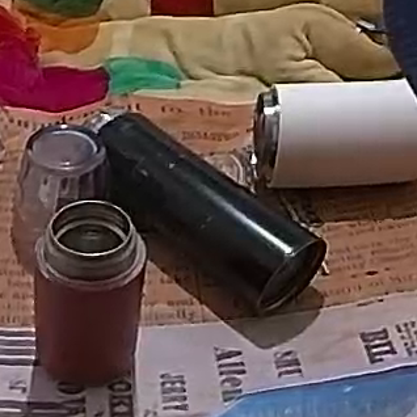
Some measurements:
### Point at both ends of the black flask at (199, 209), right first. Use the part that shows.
(303, 292) and (98, 121)

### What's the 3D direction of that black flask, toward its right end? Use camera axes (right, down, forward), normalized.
[0.66, 0.59, -0.47]

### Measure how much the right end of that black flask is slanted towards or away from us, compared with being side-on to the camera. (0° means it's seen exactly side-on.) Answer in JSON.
{"direction": "towards", "degrees": 30}

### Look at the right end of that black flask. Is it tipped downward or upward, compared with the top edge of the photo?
Down.

